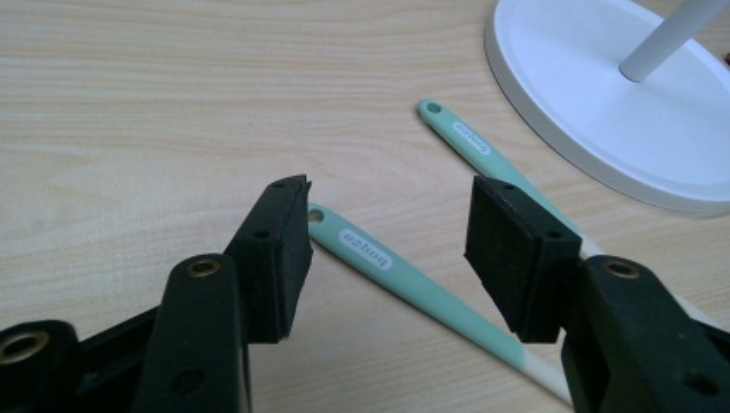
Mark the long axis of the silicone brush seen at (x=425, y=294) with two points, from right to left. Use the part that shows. (x=574, y=394) and (x=304, y=212)
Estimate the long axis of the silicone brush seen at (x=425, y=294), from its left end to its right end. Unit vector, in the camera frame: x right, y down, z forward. [0.83, 0.55, -0.07]
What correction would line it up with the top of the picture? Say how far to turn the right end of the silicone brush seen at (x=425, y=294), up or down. Turn it 34° up.
